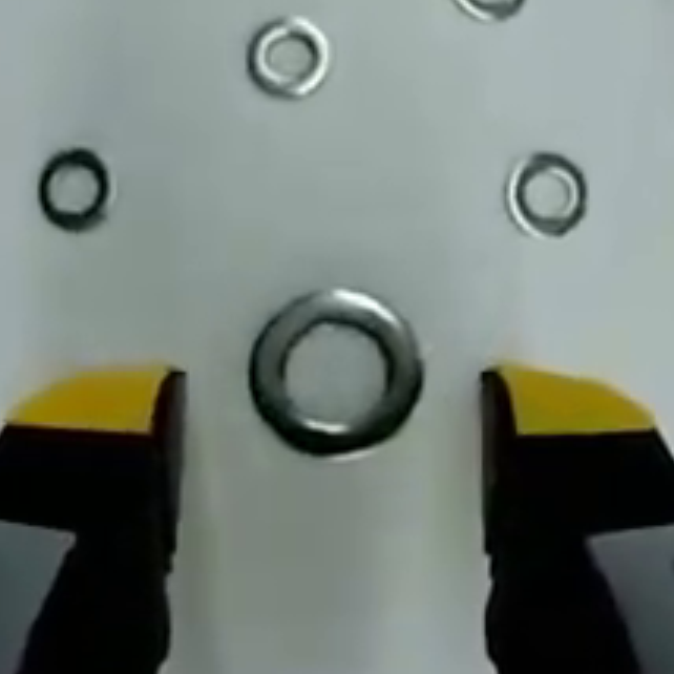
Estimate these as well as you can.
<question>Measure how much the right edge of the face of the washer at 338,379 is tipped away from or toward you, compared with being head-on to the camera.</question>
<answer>0 deg</answer>
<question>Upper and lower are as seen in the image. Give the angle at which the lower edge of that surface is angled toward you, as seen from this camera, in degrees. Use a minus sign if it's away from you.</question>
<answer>-4</answer>
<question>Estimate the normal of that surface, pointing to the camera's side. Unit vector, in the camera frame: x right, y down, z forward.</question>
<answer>(0.00, 0.01, -1.00)</answer>
